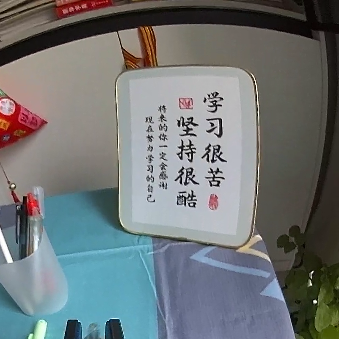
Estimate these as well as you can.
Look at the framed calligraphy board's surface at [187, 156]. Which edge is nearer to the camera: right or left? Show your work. Normal (right, down, forward): [-0.24, 0.03, -0.97]
Result: the right edge
